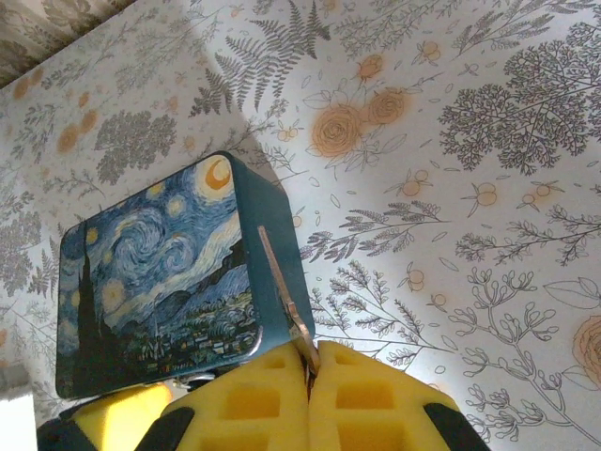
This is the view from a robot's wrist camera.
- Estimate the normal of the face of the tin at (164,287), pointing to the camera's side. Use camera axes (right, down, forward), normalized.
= x=-0.45, y=-0.22, z=-0.86
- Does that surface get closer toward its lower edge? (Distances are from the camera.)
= yes
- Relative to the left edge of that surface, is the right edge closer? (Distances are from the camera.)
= yes
